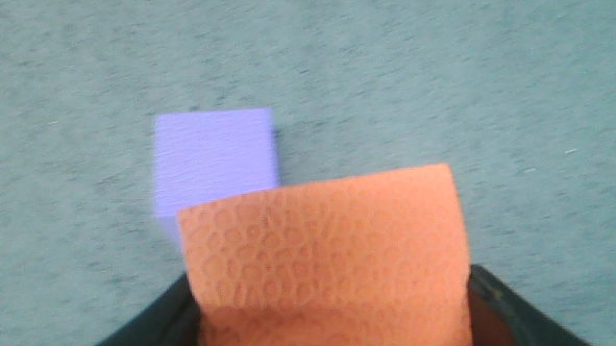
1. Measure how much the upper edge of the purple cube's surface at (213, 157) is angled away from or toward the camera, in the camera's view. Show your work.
Normal (right, down, forward): (-0.01, -0.44, -0.90)
Result: 28° away.
